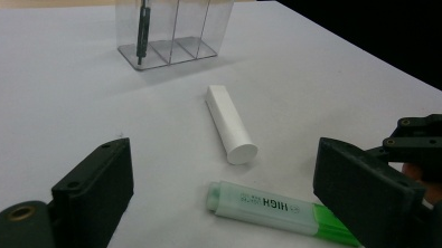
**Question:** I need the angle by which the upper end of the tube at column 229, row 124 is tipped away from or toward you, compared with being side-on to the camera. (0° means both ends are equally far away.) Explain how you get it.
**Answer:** Ends: upper column 211, row 85; lower column 246, row 163
Axis, lower to upper (right, down, forward): x=-0.28, y=-0.67, z=0.68
Result: away from me by 44°

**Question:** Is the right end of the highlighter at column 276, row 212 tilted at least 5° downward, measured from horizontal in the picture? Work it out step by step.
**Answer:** Ends: right column 361, row 233; left column 207, row 194
Result: yes

